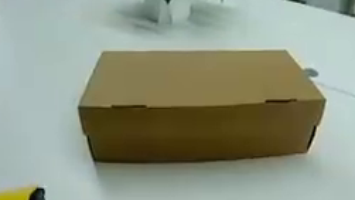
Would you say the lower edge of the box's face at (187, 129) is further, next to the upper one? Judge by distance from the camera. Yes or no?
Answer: yes
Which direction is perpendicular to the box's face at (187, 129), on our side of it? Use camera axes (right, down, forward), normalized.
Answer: [0.02, 0.58, -0.82]
